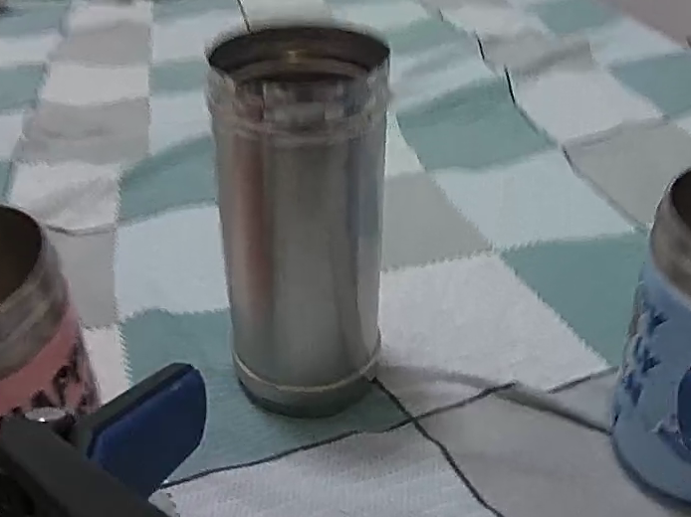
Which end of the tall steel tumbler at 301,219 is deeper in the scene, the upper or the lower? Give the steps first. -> Ends: upper 297,24; lower 312,414
Axis, lower to upper (right, down, forward): [-0.01, -0.83, -0.56]
Result: lower
